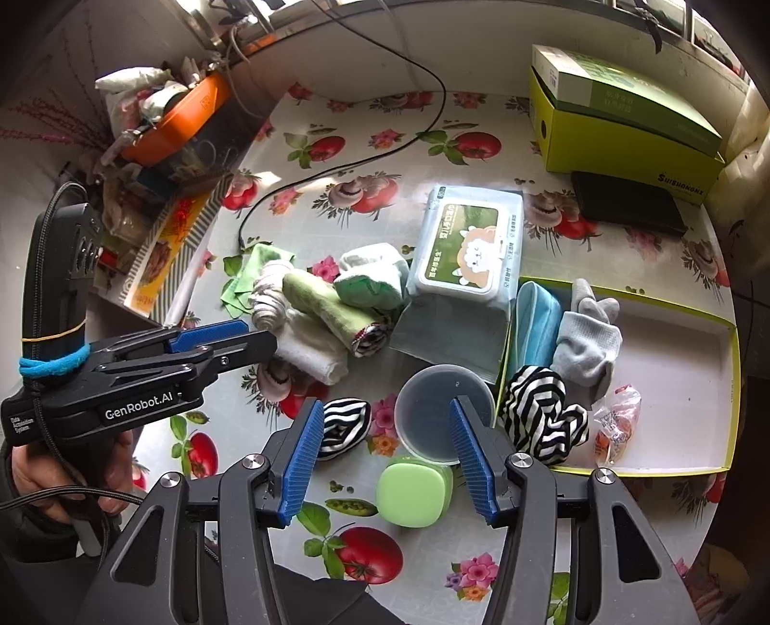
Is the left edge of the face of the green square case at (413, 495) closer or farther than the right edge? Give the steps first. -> Normal (right, down, forward): (-0.27, -0.37, -0.89)
Result: farther
